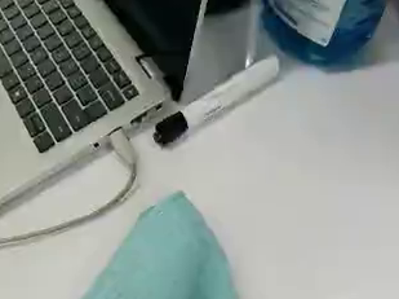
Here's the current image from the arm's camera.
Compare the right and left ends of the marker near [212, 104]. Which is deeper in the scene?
the right end
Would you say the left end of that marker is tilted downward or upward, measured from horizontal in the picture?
downward
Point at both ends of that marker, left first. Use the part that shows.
[154, 139] and [278, 65]
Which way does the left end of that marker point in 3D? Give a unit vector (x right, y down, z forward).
[-0.83, 0.43, -0.35]
